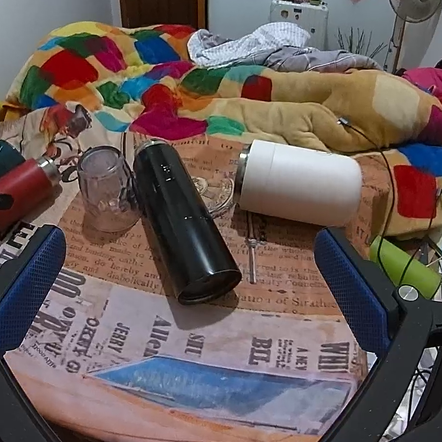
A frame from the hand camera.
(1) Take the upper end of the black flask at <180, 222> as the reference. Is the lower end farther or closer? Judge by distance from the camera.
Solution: Closer.
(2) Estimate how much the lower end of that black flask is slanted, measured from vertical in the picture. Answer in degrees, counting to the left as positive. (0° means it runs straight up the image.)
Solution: -21
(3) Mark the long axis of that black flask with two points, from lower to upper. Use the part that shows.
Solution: <212, 300> and <151, 142>
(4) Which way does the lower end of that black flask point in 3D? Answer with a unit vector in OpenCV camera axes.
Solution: (0.37, 0.75, -0.54)
